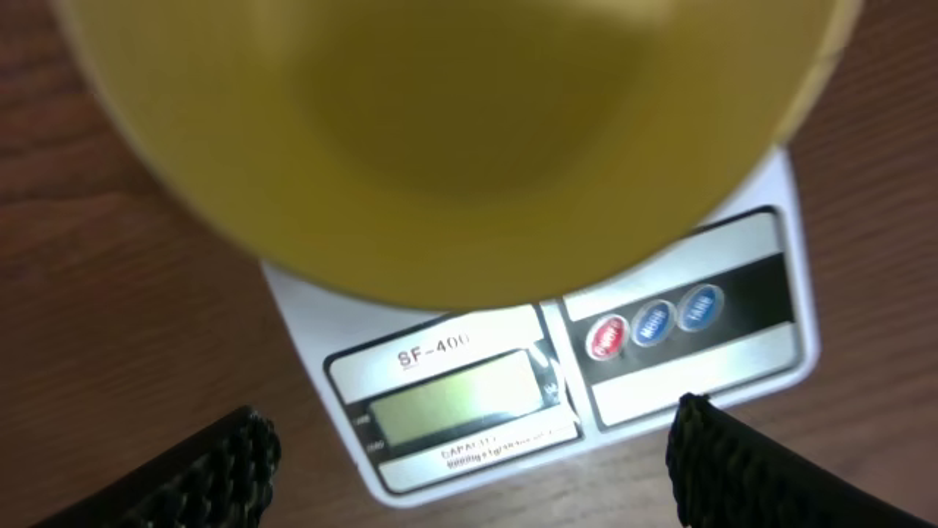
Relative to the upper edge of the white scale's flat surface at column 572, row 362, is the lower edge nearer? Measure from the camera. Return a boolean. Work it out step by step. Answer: Normal (right, down, forward): x=0.02, y=0.26, z=-0.97
Result: False
